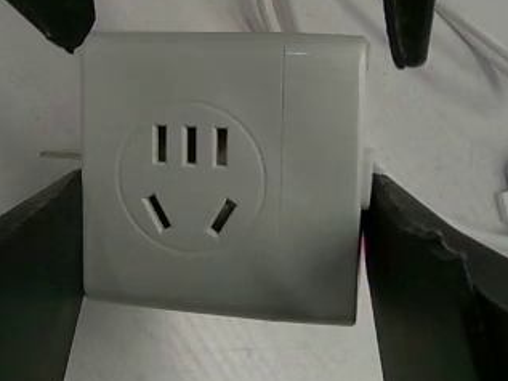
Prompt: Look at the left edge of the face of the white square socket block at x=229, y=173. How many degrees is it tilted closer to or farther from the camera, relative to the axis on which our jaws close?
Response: Farther by 8°.

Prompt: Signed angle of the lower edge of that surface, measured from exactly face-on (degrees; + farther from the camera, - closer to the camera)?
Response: 9

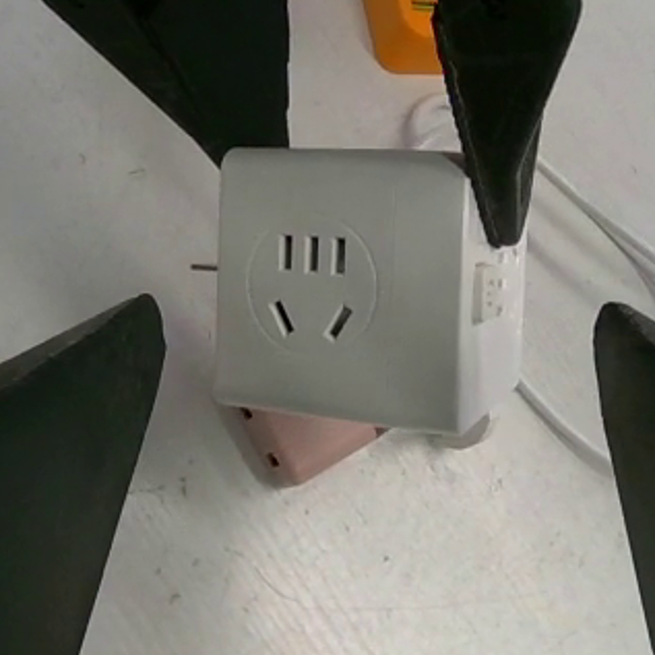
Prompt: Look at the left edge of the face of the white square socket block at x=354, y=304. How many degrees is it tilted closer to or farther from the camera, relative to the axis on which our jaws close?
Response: Farther by 16°.

